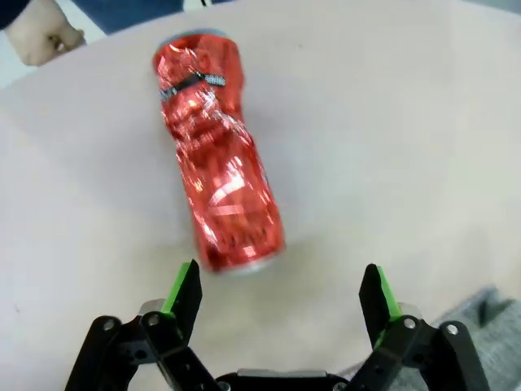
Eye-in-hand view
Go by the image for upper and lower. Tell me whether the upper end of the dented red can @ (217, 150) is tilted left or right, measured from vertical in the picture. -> Left.
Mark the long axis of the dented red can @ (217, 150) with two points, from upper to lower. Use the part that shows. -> (188, 34) and (249, 266)
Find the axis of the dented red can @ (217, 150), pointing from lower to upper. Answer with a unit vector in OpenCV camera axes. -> [-0.26, -0.96, -0.02]
